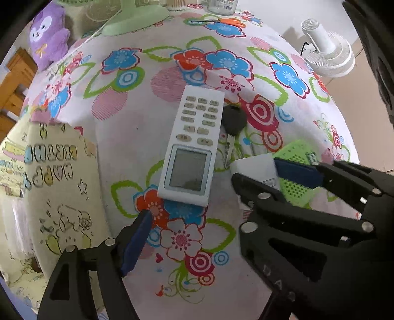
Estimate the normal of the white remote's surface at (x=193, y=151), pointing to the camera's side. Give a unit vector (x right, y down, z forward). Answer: [0.06, -0.24, -0.97]
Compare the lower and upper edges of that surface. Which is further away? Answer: Upper
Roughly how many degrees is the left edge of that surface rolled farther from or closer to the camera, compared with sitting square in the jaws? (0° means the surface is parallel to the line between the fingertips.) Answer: 3° closer
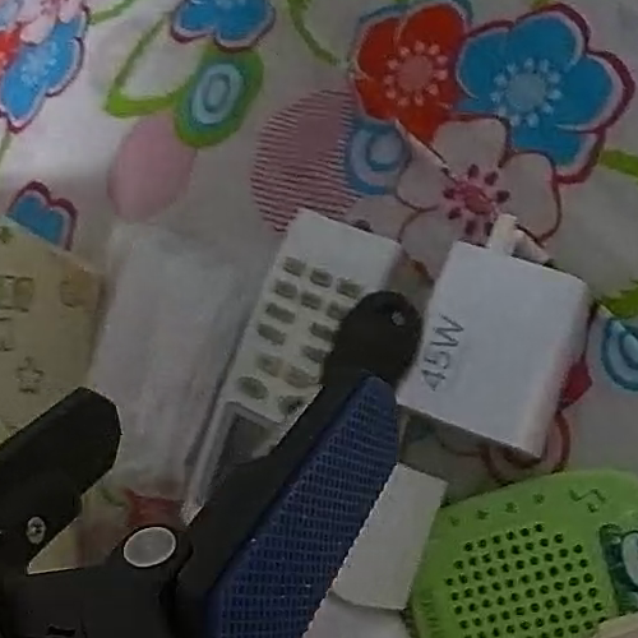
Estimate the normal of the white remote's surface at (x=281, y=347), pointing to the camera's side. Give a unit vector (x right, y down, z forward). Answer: [-0.46, -0.27, -0.85]
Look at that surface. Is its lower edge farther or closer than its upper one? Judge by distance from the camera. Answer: Closer
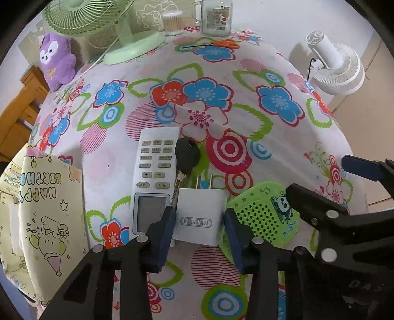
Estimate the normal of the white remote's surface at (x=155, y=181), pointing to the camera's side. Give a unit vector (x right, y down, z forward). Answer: [-0.05, -0.37, -0.93]
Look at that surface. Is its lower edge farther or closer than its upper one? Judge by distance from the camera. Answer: Closer
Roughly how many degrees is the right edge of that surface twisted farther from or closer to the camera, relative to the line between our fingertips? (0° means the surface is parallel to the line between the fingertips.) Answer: 3° closer
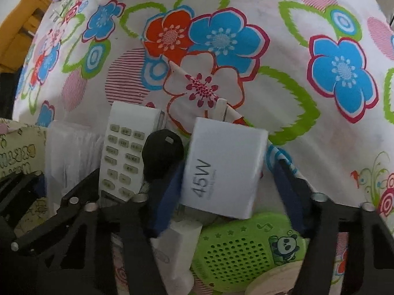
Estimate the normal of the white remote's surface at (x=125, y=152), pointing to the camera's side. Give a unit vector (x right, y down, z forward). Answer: [-0.23, -0.02, -0.97]
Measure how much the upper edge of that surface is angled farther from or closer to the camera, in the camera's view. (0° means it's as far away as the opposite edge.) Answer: 0°
